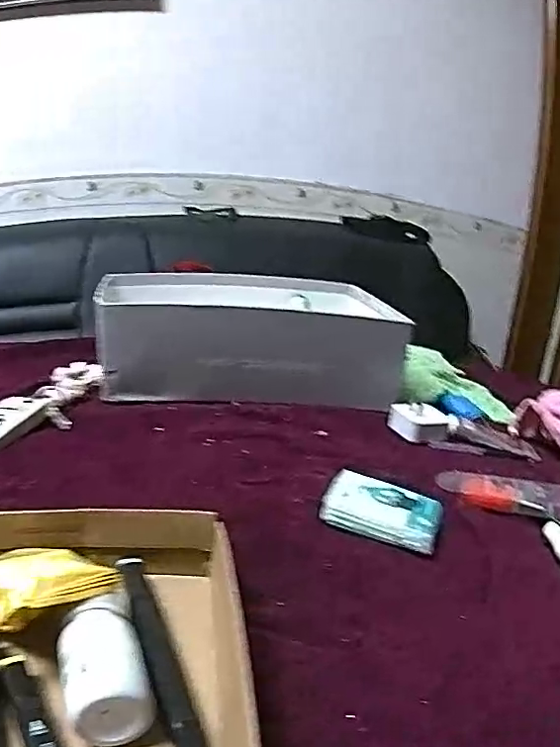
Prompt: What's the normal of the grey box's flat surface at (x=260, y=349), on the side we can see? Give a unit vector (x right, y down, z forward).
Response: x=0.19, y=0.35, z=-0.92

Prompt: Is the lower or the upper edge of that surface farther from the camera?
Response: Lower.

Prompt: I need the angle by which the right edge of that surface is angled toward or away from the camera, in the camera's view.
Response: 10 degrees away.

